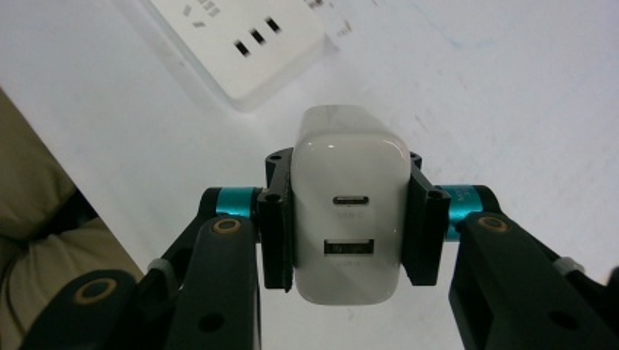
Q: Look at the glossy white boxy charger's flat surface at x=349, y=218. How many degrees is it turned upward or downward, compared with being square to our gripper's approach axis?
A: upward by 1°
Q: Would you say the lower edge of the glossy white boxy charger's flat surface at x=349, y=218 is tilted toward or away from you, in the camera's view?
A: away from me
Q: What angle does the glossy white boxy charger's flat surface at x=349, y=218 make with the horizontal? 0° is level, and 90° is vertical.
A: 23°
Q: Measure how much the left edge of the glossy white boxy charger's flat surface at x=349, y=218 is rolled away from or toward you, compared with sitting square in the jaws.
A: away from me by 1°
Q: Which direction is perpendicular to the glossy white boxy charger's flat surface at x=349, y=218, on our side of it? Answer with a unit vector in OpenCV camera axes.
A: [-0.01, 0.29, -0.96]
